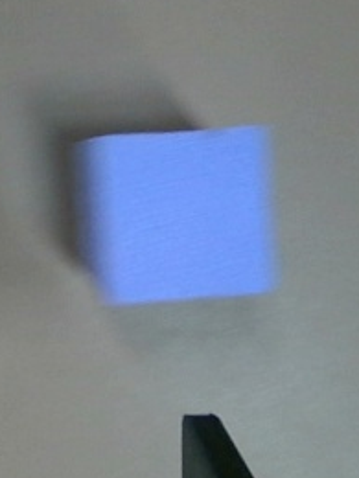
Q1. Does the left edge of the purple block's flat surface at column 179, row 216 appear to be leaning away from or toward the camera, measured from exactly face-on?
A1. toward the camera

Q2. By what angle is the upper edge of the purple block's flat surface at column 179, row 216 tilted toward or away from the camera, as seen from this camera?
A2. toward the camera by 3 degrees

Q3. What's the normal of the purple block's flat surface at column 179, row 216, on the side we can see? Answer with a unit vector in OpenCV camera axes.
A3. x=0.24, y=0.09, z=-0.97

